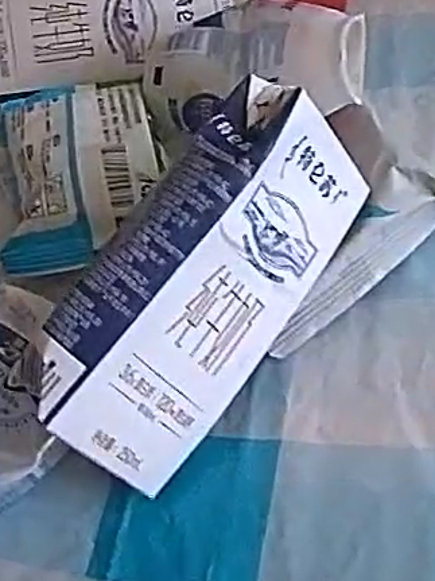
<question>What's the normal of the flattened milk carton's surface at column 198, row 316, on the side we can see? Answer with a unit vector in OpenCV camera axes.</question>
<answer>[0.62, 0.30, -0.73]</answer>
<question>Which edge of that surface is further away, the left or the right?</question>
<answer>Right.</answer>
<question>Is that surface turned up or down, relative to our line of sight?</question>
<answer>Down.</answer>
